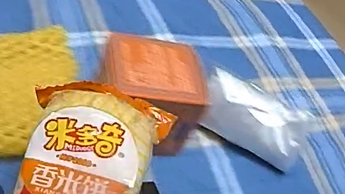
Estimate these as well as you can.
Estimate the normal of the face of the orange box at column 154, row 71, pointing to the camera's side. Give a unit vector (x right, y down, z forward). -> [0.33, -0.64, -0.69]
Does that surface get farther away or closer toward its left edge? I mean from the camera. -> closer
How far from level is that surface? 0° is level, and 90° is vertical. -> 3 degrees
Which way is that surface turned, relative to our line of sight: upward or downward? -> upward
